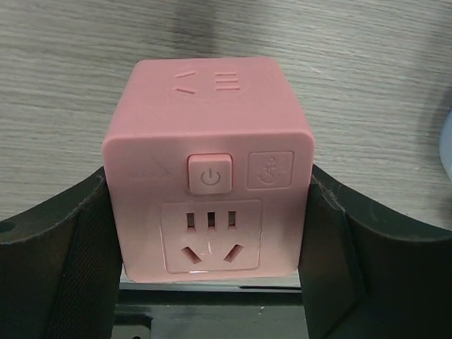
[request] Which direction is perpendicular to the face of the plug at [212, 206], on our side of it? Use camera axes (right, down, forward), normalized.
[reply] (0.07, 0.55, -0.83)
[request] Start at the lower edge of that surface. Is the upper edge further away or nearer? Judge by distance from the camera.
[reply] Nearer.
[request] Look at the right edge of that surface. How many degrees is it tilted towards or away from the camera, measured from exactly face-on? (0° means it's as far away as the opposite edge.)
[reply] Away from the camera by 3 deg.
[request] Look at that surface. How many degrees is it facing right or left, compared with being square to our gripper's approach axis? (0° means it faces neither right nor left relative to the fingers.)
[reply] Right by 3 deg.
